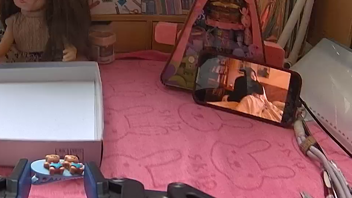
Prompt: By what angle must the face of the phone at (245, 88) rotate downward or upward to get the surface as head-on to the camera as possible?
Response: turn it up by 1 degree

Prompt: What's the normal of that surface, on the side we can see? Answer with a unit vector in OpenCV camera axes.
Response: (-0.21, 0.05, -0.98)

